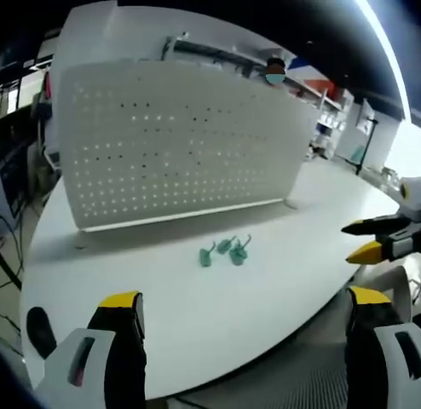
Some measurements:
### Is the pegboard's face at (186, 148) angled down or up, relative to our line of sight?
Down

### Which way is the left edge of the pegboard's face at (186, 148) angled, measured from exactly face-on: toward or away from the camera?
Toward the camera

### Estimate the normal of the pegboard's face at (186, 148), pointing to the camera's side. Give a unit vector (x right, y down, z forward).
[0.42, 0.55, -0.73]

